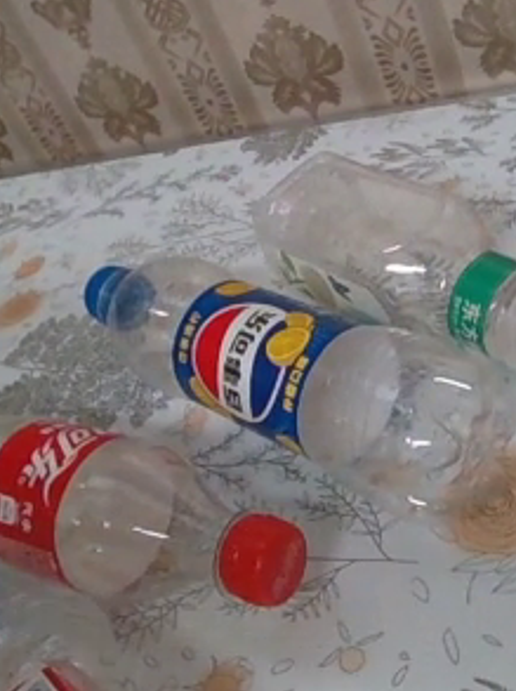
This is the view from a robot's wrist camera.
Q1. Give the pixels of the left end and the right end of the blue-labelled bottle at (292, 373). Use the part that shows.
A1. (89, 280) and (496, 466)

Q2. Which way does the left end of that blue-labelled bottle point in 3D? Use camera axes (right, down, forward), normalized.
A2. (-0.66, -0.29, 0.69)

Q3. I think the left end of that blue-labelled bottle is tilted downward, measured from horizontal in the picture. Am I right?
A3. no

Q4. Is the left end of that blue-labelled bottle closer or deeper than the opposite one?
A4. deeper

